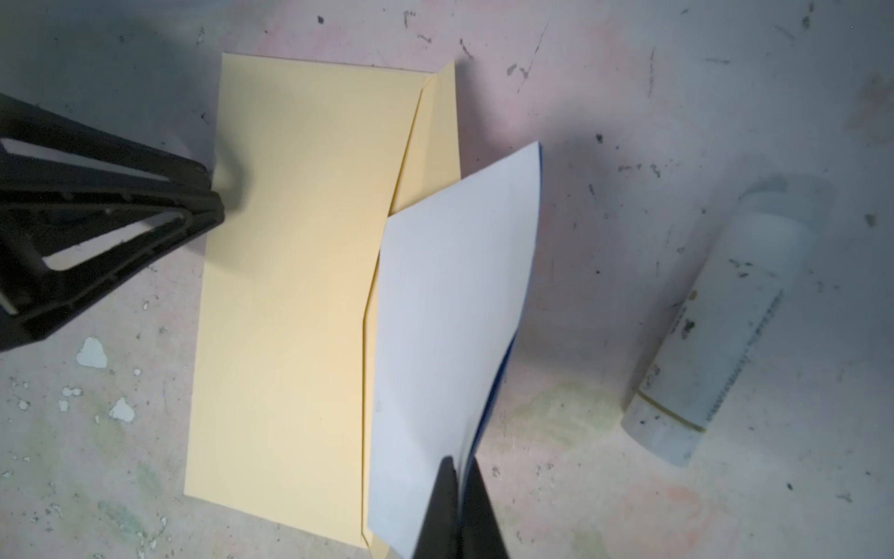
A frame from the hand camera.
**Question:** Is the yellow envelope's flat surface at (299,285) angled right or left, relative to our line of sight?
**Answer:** left

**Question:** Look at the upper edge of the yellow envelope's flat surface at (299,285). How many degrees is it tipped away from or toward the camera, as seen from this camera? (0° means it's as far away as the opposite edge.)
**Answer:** toward the camera by 3 degrees

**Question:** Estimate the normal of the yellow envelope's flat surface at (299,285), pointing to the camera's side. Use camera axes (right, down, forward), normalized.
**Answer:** x=-0.17, y=0.02, z=-0.99

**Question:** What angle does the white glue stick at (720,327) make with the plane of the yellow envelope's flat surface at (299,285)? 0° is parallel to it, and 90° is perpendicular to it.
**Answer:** 0 degrees

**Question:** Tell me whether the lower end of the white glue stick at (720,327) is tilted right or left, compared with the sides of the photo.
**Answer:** left

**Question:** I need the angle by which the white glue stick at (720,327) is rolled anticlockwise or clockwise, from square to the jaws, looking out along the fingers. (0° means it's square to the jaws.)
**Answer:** clockwise by 27 degrees

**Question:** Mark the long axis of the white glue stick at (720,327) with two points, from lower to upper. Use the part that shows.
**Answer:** (649,450) and (807,176)

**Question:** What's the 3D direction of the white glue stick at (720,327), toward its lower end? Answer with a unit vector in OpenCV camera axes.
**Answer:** x=-0.43, y=0.90, z=0.10

